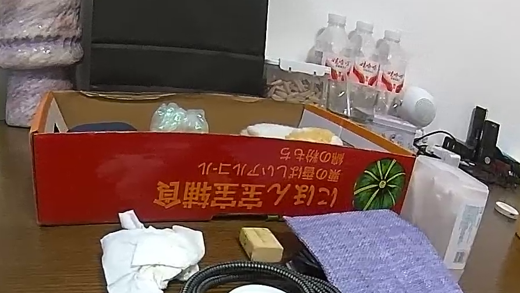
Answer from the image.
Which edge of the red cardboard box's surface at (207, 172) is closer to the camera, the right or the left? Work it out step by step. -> Normal (right, down, forward): [0.37, 0.32, -0.87]
Result: left
